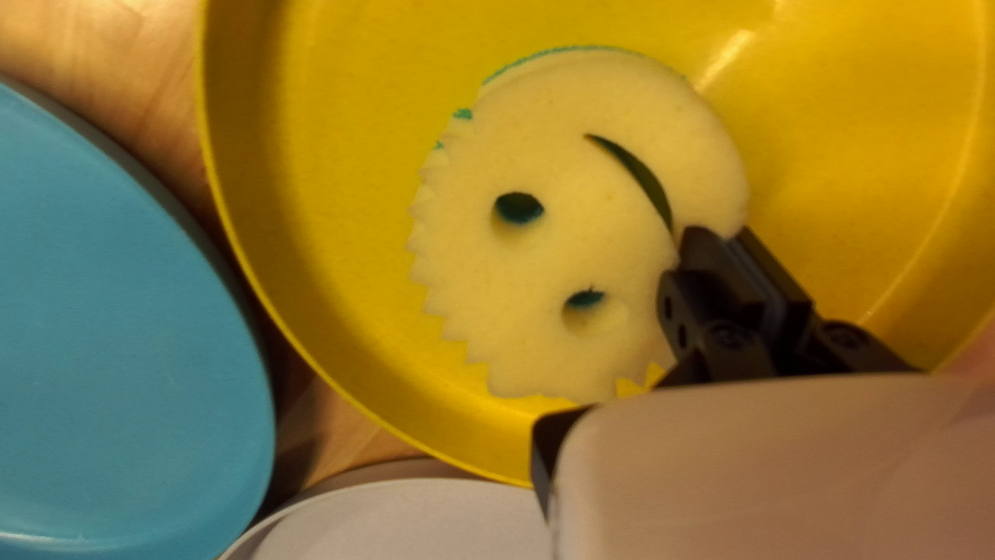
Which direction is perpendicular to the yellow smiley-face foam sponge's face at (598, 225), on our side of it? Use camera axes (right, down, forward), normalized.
[-0.08, 0.39, -0.92]
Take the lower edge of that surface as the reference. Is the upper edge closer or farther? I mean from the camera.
Closer.
